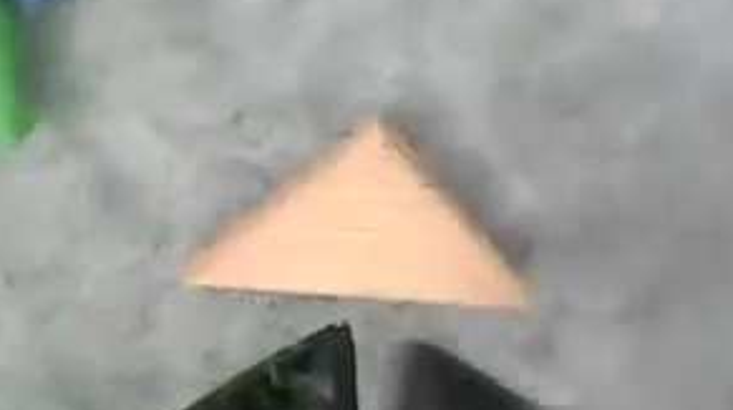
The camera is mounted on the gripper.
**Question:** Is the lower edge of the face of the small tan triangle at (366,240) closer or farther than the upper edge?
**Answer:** farther

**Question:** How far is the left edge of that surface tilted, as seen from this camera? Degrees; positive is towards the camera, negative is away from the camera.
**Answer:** -3

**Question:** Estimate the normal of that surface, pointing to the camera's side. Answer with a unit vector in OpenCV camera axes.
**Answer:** x=-0.05, y=0.38, z=-0.92

